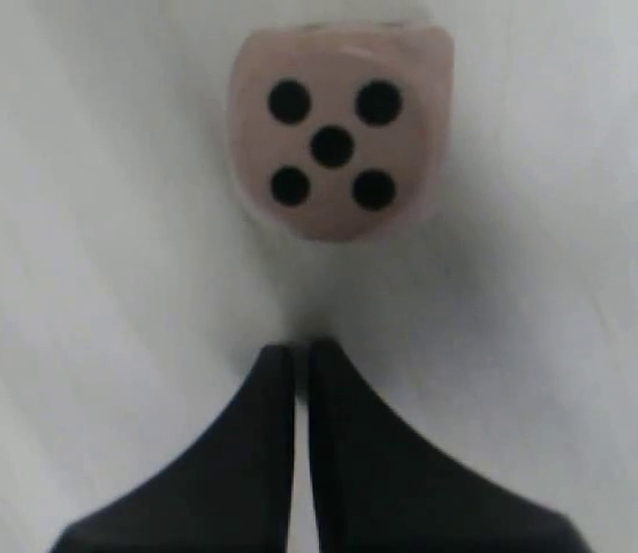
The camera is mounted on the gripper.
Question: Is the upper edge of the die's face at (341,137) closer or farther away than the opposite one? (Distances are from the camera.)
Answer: closer

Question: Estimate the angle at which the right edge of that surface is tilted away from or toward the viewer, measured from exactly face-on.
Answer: 7 deg toward

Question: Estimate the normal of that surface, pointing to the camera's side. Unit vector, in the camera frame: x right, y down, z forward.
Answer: x=-0.15, y=0.39, z=-0.91

